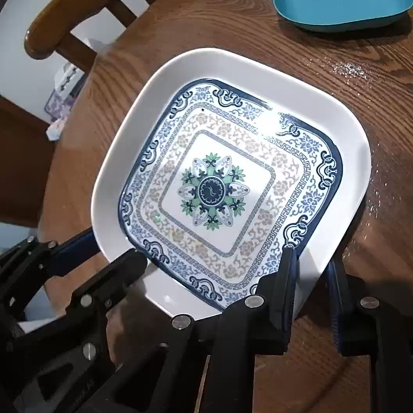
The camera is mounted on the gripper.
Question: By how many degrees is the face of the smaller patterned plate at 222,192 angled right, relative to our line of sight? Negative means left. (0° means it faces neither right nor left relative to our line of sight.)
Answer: -17

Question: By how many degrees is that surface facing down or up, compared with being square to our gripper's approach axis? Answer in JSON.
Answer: {"direction": "up", "degrees": 19}

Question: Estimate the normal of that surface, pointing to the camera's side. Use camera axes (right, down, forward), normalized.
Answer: (-0.35, -0.02, -0.94)

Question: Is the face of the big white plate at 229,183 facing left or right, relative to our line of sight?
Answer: left

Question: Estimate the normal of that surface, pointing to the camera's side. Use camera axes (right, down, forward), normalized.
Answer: (-0.35, -0.02, -0.94)

